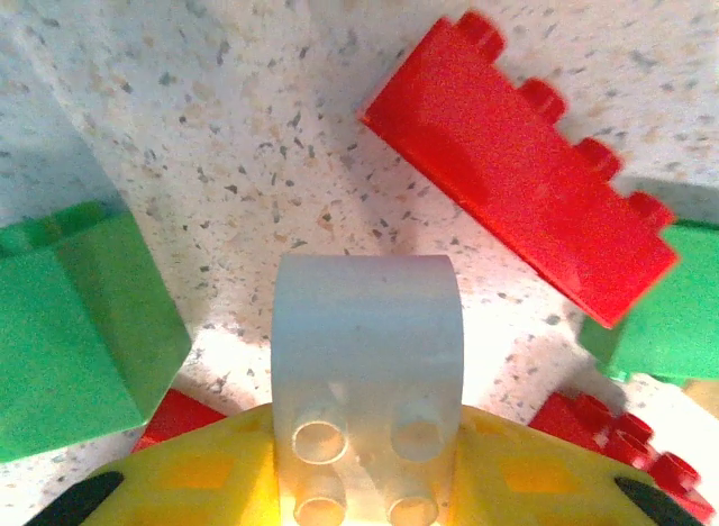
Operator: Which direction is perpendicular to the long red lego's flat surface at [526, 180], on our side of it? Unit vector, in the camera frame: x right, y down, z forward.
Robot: x=0.07, y=0.31, z=-0.95
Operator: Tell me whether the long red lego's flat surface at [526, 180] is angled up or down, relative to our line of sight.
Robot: Down
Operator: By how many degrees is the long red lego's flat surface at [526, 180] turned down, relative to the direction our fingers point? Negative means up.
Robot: -8
